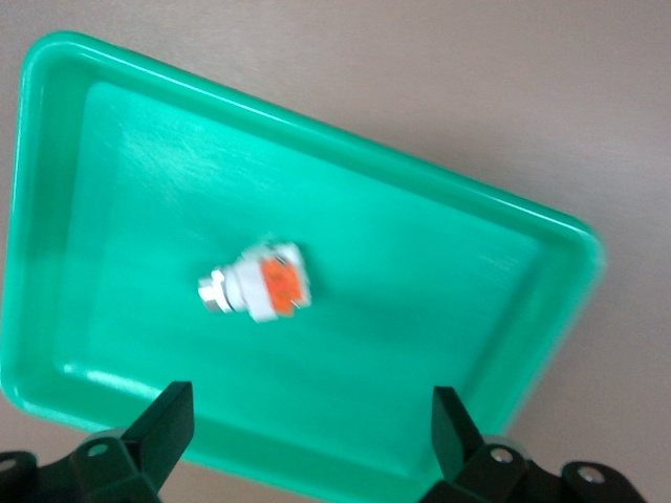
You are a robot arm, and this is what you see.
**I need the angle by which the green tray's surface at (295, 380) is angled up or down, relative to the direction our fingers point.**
14 degrees down

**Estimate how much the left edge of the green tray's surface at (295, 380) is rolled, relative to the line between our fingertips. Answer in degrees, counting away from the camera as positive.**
2

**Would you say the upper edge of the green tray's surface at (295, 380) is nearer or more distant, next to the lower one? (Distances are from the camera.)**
nearer

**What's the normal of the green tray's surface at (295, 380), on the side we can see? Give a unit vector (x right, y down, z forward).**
x=-0.03, y=0.32, z=-0.95

